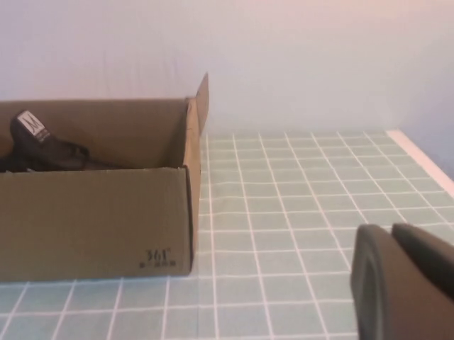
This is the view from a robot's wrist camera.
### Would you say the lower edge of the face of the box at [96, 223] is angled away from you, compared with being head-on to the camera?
Yep

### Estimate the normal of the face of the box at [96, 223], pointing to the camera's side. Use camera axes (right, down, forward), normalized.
[0.08, 0.55, -0.83]

